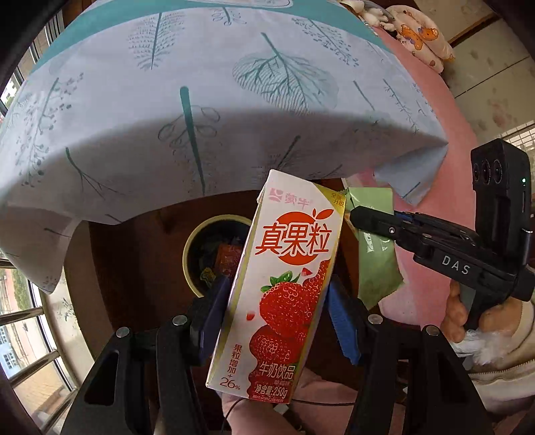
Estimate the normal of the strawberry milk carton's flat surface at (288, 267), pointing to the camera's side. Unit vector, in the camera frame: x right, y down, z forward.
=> x=0.04, y=-0.32, z=-0.95
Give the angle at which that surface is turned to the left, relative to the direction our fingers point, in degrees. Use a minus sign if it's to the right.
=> -5
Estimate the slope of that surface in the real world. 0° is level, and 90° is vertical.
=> 16°
